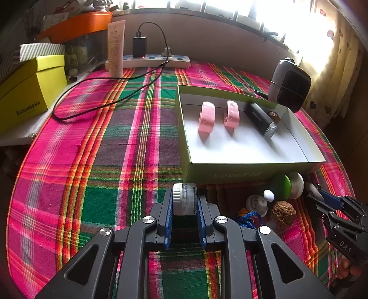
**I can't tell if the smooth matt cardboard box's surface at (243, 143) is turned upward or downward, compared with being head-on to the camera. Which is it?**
Up.

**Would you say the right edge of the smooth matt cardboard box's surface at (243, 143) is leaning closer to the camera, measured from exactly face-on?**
No.

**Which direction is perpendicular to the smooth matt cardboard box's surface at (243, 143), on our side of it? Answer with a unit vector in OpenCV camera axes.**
x=0.14, y=-0.63, z=-0.76

